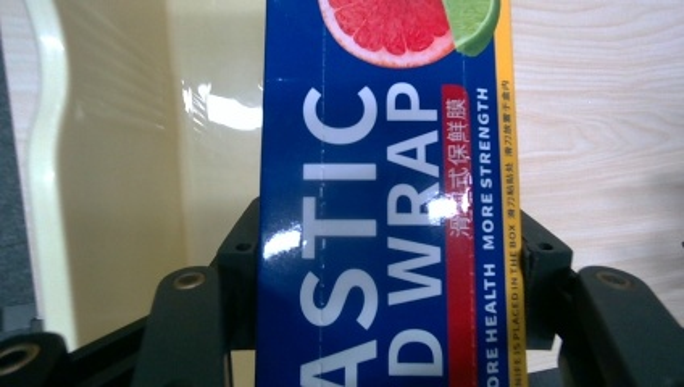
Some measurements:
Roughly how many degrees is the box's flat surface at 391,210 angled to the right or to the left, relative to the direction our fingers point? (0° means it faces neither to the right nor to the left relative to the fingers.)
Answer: left by 1 deg
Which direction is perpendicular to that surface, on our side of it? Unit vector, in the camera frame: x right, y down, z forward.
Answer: (-0.01, -0.08, -1.00)
